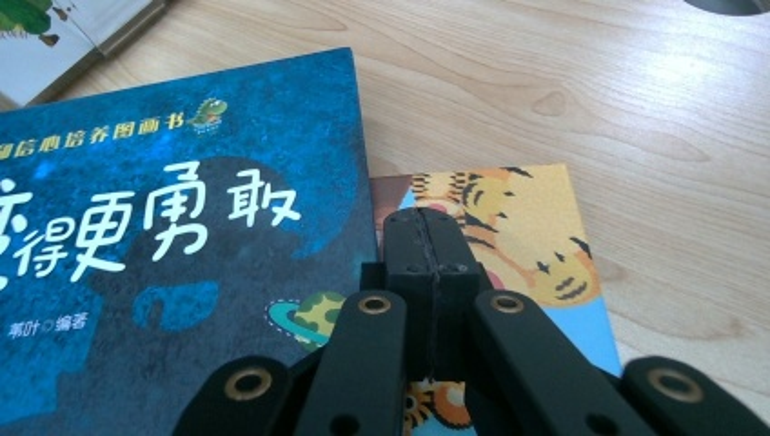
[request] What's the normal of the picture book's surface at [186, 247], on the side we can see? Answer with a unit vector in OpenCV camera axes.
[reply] [-0.10, -0.45, -0.89]
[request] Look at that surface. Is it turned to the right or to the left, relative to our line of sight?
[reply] left
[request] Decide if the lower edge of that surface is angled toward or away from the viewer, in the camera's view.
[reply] toward
